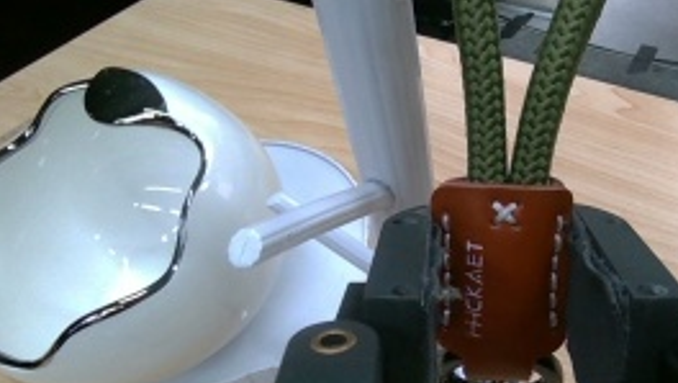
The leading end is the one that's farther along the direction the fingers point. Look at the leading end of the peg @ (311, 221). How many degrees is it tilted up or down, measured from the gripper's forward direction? 3 degrees down
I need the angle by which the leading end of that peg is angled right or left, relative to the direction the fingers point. 21 degrees right
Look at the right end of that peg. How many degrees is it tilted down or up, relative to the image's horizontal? 22 degrees up
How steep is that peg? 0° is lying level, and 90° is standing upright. 34 degrees
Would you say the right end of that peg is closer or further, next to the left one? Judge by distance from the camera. further
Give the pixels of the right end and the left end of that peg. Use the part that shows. (391, 189) and (227, 255)
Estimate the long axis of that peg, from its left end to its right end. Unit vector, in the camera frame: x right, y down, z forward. [0.54, -0.19, 0.82]
